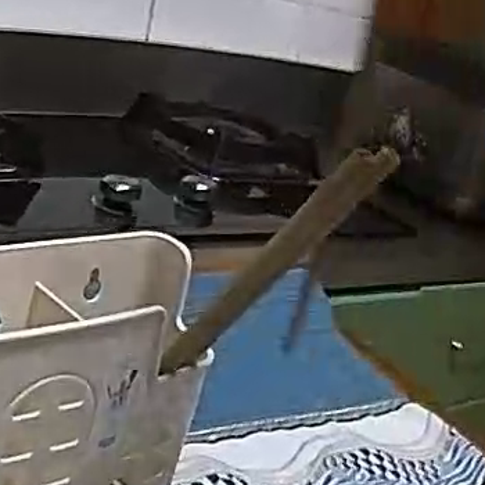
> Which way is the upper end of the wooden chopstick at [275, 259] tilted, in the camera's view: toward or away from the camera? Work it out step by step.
Ends: upper [386, 145]; lower [161, 371]
Axis, lower to upper (right, down, forward): (0.56, -0.59, -0.58)
Result: Toward
